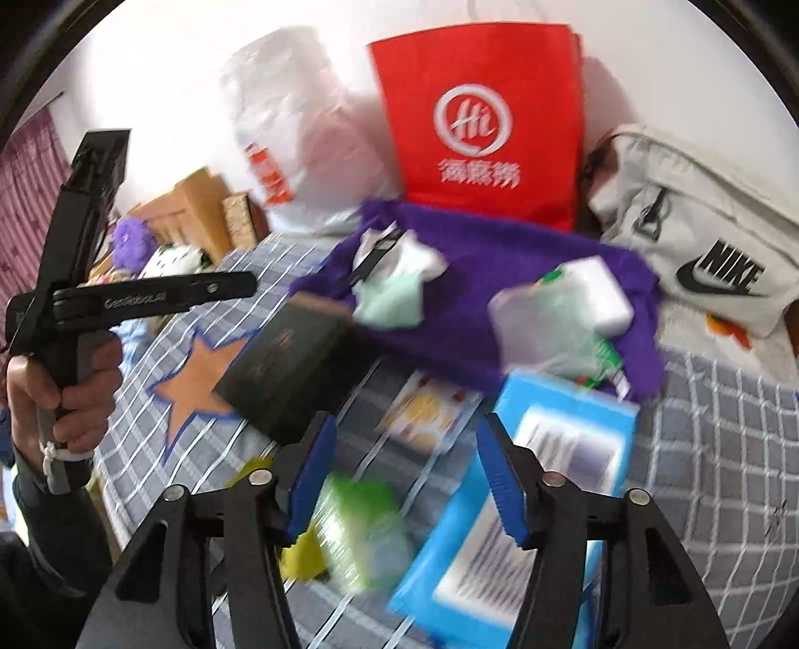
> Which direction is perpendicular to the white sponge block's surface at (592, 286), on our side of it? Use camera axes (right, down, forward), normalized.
[-0.38, -0.60, -0.70]
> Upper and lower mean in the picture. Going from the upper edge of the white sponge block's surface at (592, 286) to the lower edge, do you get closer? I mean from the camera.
Yes
